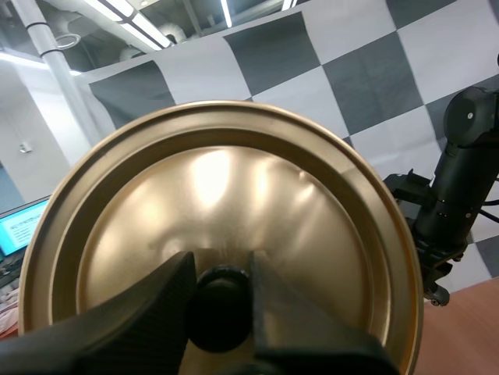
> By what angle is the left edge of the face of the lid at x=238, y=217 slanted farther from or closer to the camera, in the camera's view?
Farther by 3°.
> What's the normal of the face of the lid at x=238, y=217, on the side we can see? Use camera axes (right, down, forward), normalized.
[-0.01, -0.13, -0.99]
